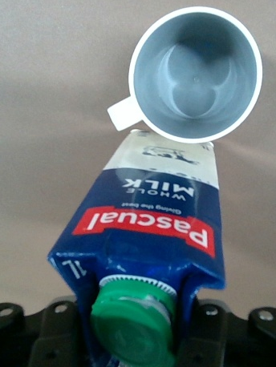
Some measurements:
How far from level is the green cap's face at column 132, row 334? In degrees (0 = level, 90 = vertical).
6 deg.
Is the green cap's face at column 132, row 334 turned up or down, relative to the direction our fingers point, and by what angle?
Down by 16 deg.
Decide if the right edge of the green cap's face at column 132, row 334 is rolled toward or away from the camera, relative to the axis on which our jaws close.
Toward.
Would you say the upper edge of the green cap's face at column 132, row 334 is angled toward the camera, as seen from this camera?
Yes.
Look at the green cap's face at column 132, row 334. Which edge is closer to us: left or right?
Right.
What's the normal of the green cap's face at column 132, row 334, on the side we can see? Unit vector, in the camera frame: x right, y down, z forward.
(-0.27, 0.37, -0.89)
